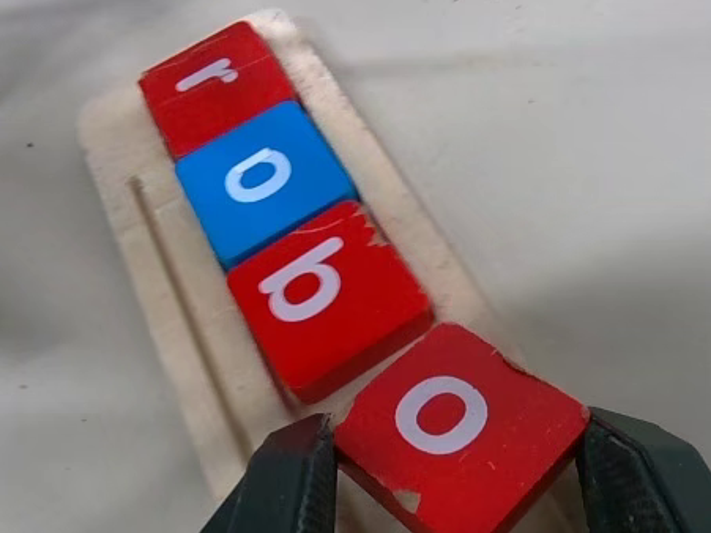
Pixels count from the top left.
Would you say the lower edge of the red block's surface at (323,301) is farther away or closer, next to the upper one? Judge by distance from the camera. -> closer
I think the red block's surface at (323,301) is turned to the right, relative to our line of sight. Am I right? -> no
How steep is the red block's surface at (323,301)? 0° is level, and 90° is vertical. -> 1°
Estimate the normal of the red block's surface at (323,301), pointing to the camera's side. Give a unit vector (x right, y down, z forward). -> (-0.20, -0.53, -0.82)
